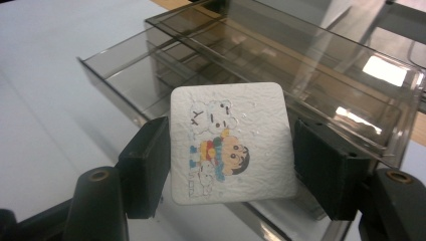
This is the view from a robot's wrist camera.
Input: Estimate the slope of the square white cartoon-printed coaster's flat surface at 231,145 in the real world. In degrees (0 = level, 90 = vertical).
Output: 20 deg
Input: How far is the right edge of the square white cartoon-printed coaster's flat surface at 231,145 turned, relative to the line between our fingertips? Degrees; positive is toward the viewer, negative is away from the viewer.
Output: 1
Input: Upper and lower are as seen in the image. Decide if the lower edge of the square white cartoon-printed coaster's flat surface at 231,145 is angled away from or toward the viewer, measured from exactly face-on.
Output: toward
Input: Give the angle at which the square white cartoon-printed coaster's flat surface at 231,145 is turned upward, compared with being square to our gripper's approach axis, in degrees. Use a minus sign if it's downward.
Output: 37
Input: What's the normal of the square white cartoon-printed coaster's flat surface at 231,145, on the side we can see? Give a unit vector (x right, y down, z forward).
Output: x=-0.01, y=-0.33, z=-0.94
